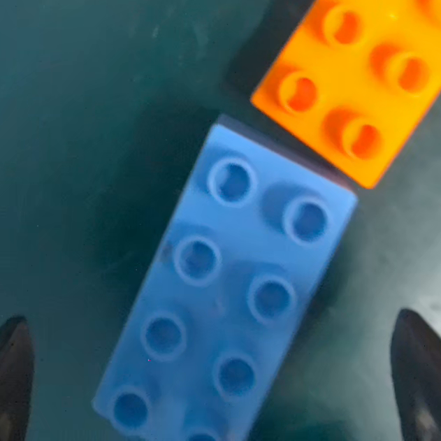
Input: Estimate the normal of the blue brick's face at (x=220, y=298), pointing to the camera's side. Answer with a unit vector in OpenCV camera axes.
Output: [-0.09, 0.27, -0.96]
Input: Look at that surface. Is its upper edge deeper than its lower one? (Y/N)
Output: N
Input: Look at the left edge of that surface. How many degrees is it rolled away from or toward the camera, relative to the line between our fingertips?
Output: 7 degrees away from the camera.
